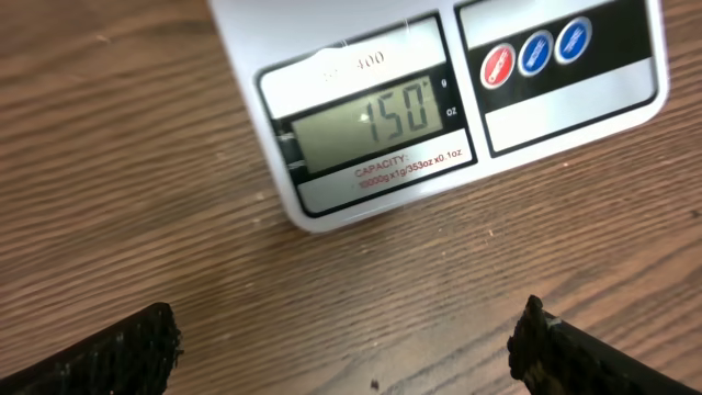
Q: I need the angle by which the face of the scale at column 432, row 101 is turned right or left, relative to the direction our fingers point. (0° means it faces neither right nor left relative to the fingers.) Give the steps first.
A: Normal (right, down, forward): [0.06, 0.19, -0.98]
Fingers: [0.01, -0.44, 0.90]
Result: right by 4 deg
